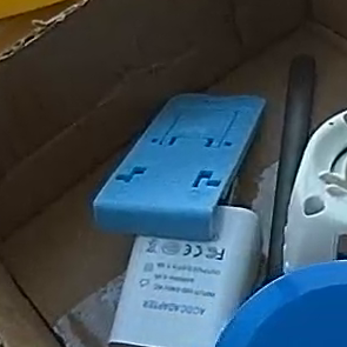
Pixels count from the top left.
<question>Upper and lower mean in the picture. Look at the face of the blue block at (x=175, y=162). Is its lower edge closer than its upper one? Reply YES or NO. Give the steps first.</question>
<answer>Normal (right, down, forward): x=-0.10, y=-0.86, z=-0.50
Result: YES</answer>
